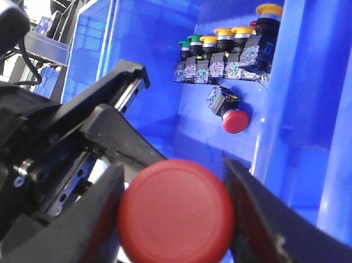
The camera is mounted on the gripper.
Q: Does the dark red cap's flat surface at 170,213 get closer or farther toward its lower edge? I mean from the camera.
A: closer
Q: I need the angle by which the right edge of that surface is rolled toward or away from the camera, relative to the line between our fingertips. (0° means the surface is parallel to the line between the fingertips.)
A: 0°
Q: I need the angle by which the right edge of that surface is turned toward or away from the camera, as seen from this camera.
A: toward by 1°
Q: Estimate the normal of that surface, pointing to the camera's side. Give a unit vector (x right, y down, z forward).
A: x=0.00, y=-0.40, z=-0.92
